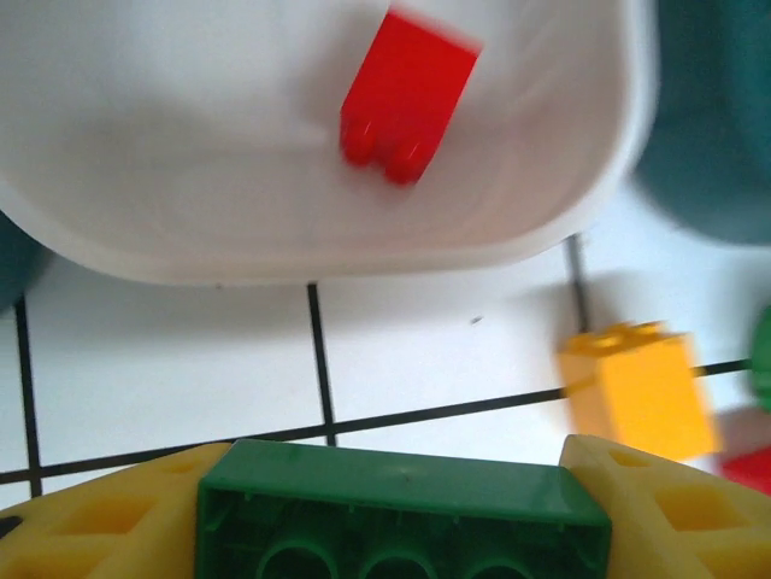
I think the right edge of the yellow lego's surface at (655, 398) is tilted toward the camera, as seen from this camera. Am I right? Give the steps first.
Normal (right, down, forward): x=0.07, y=-0.06, z=-1.00
Result: No
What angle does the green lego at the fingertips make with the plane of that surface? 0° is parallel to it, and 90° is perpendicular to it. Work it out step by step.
Ends: right (610, 522); left (195, 508)
Axis, left to right (right, down, forward): x=1.00, y=0.03, z=-0.01
Other normal: x=0.07, y=-0.06, z=-1.00
Result: 5°
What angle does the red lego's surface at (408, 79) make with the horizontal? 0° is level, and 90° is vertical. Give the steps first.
Normal (right, down, forward): x=0.11, y=-0.02, z=-0.99
Up: x=0.10, y=-0.05, z=-0.99
Result: 2°
